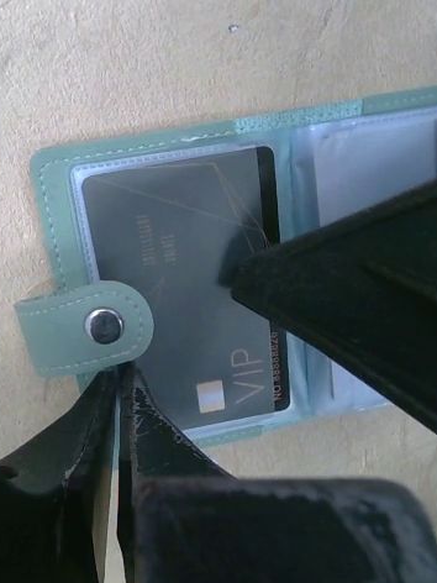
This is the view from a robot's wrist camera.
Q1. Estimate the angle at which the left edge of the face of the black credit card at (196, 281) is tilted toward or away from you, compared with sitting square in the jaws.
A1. Toward by 6°.

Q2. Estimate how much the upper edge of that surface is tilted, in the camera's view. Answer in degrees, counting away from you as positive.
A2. -11

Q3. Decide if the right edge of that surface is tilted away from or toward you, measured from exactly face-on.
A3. Away.

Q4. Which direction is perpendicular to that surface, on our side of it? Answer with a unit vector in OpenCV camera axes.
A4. (0.27, 0.20, -0.94)

